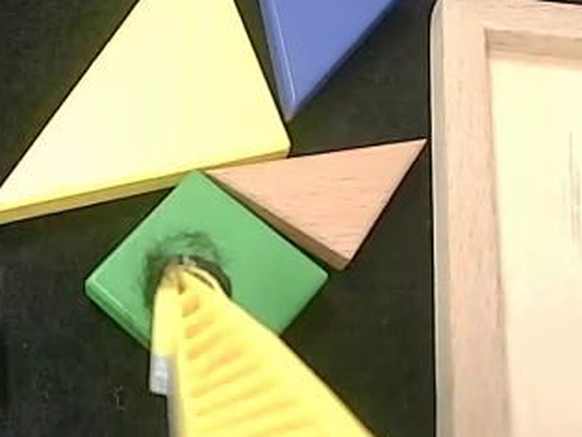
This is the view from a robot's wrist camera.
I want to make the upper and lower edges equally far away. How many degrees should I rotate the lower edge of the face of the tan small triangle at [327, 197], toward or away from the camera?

turn it 26 degrees away from the camera

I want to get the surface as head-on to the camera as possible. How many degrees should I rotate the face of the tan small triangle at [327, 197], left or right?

turn it 21 degrees left

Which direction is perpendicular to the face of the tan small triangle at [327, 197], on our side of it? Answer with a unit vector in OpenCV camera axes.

(0.30, -0.39, -0.87)

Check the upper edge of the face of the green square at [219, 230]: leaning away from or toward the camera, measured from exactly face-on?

away

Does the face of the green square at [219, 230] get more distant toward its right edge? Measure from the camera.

yes

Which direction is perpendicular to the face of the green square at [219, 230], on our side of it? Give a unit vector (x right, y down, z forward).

(0.25, -0.33, -0.91)

